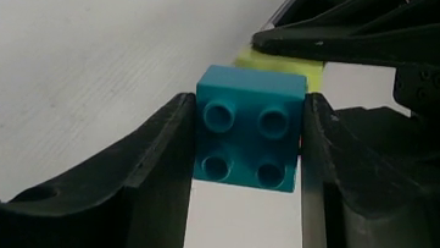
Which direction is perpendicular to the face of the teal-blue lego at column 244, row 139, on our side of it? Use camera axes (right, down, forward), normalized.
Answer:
x=-0.16, y=0.41, z=-0.90
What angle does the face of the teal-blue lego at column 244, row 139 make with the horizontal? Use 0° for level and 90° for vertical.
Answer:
56 degrees
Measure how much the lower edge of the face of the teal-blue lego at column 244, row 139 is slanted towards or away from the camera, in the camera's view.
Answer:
26 degrees away from the camera
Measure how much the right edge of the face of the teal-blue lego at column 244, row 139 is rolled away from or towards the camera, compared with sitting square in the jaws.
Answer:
4 degrees towards the camera
